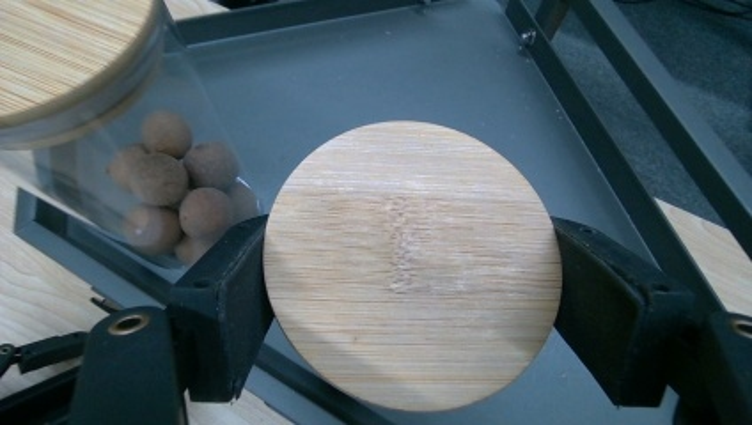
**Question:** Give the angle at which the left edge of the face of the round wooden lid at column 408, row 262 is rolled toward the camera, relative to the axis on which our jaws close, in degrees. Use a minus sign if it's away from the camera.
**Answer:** 1

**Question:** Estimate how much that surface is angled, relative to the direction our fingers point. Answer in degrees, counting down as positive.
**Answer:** -26

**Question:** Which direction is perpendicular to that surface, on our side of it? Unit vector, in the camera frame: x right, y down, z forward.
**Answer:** x=0.02, y=-0.13, z=-0.99

